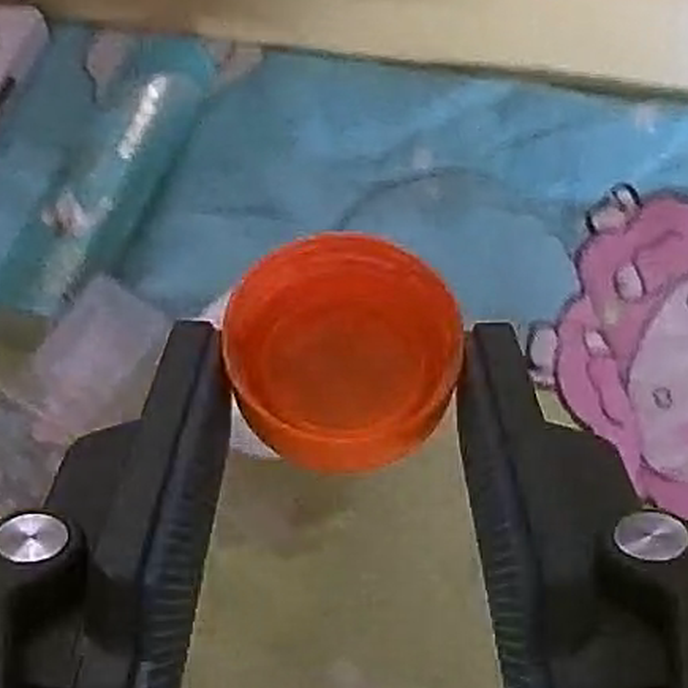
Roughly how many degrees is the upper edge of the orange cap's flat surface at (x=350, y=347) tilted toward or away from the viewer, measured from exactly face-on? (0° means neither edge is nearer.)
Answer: Away by 23 degrees.
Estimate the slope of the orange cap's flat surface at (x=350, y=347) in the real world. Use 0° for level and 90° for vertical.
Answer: 8 degrees.
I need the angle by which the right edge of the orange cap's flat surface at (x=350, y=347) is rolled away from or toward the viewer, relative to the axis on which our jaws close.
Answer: Toward by 5 degrees.
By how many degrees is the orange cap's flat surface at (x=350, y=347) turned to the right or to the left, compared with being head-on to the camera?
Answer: Left by 5 degrees.
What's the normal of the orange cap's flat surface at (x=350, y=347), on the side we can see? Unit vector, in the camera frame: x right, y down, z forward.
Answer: [-0.08, -0.39, -0.91]
